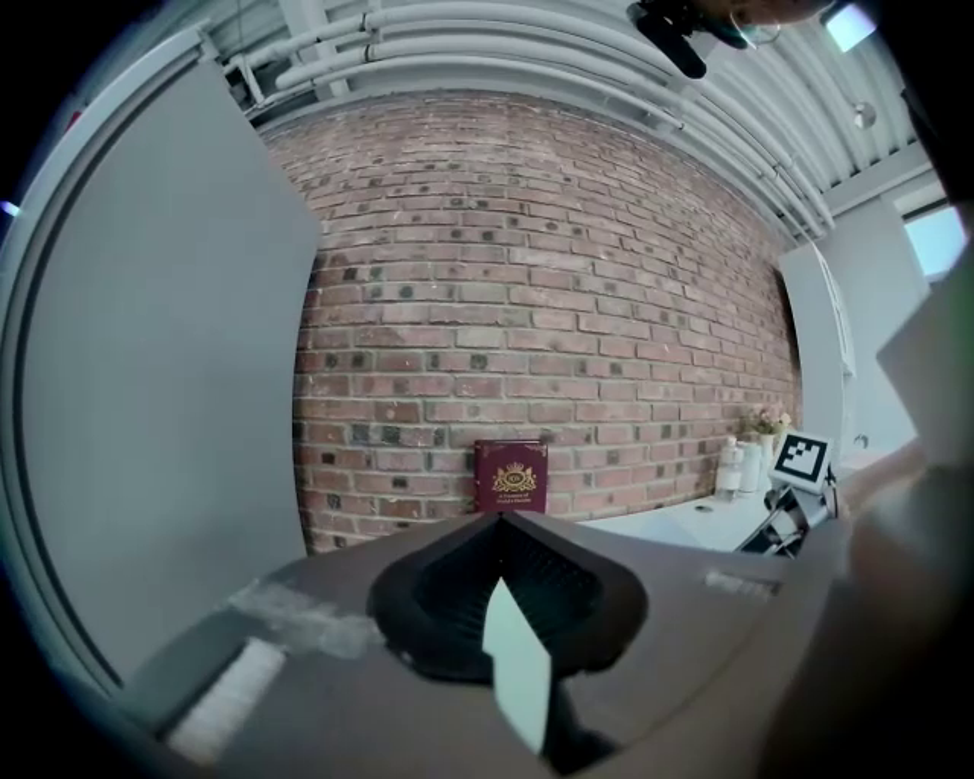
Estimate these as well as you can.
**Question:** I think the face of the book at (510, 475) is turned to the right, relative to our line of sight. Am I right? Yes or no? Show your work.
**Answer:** Normal (right, down, forward): [0.11, -0.08, -0.99]
Result: Yes.

